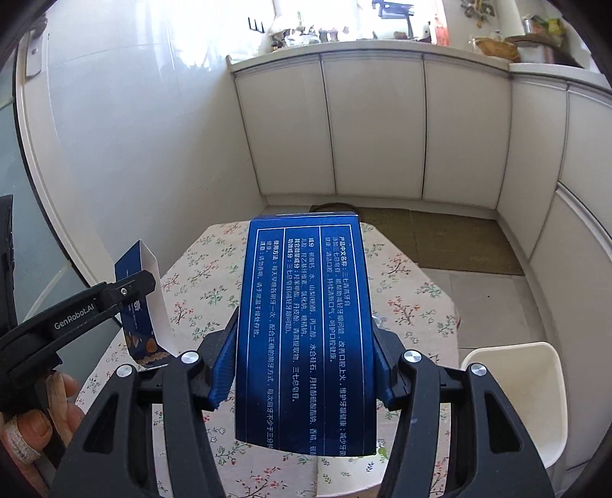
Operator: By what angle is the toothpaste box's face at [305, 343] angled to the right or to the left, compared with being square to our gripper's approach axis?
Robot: left by 13°
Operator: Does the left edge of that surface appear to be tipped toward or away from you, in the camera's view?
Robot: away
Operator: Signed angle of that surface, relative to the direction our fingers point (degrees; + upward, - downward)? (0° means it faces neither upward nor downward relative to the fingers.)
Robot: 44
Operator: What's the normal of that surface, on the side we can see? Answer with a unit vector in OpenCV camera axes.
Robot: [-0.15, -0.49, -0.86]
